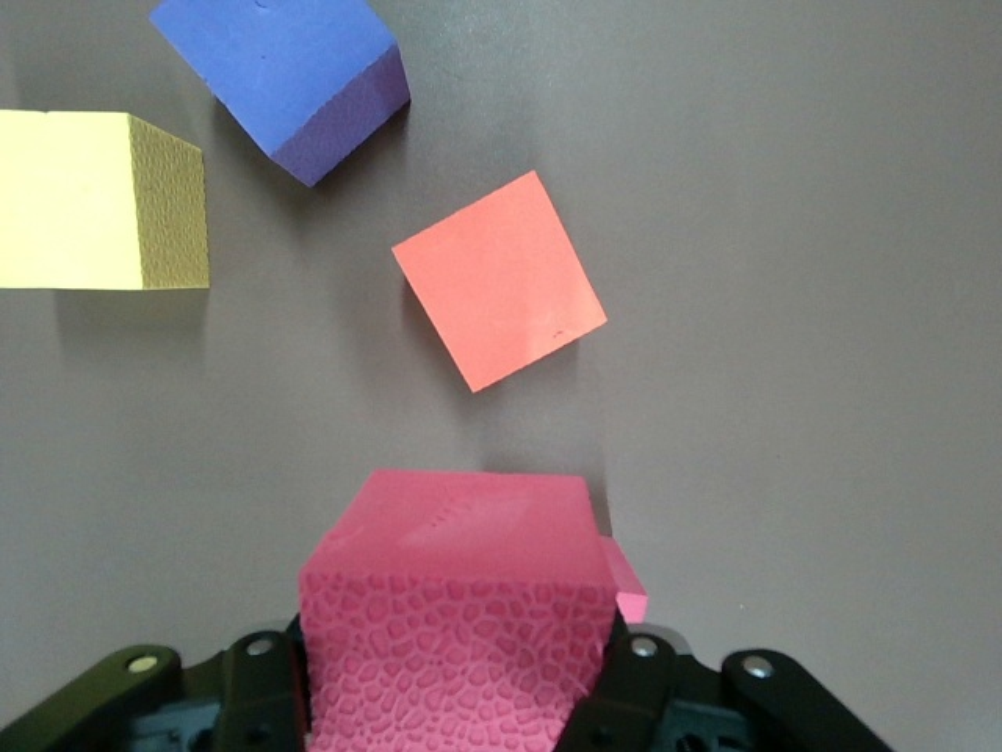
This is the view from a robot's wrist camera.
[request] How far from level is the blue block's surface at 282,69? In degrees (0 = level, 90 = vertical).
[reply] 1°.
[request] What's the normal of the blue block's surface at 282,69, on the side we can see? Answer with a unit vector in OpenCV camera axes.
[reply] (0.06, 0.13, -0.99)
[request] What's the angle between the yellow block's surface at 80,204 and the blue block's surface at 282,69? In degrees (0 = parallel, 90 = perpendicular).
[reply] 2°.
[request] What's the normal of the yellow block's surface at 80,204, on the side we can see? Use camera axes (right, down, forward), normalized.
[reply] (0.07, 0.15, -0.99)
